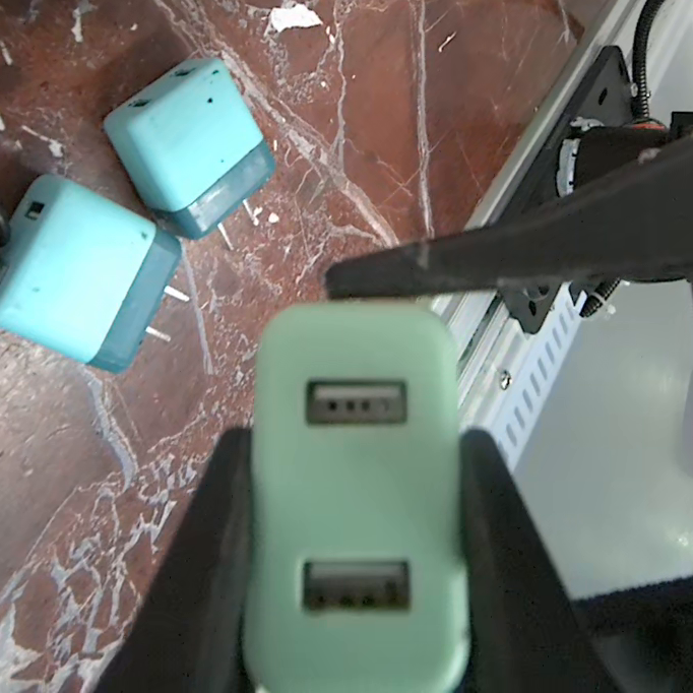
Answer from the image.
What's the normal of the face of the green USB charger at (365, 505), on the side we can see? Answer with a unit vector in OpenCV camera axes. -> x=-0.07, y=-0.03, z=-1.00
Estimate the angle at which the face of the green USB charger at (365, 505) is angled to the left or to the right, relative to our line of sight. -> 3° left.
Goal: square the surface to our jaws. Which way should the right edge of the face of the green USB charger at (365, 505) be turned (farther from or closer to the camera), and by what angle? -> Turn it 3° farther from the camera.
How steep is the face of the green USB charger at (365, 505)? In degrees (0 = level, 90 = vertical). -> 52°.
